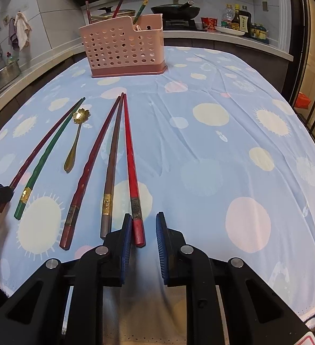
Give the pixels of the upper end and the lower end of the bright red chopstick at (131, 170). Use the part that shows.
(124, 94) and (140, 247)
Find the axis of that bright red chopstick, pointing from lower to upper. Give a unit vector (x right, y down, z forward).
(-0.17, -0.78, 0.60)
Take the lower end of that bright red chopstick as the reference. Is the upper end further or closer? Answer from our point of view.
further
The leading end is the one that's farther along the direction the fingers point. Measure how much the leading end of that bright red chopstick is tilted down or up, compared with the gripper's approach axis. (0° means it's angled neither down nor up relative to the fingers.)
up by 39°
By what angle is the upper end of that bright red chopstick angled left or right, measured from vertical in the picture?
left by 6°
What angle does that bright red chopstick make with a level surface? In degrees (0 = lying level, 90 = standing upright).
0°
